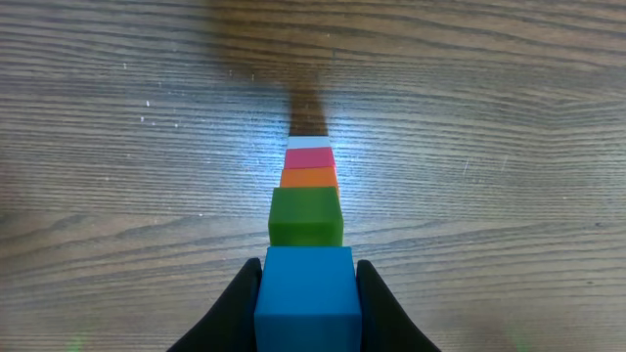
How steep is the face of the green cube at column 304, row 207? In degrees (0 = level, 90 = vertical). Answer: 86 deg.
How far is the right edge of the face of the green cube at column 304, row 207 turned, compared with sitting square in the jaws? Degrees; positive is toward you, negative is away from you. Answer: 4
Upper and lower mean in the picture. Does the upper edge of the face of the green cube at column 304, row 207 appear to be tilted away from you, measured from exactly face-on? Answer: Yes.
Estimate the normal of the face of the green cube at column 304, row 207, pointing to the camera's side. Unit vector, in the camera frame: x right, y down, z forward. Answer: (-0.05, -0.87, -0.49)
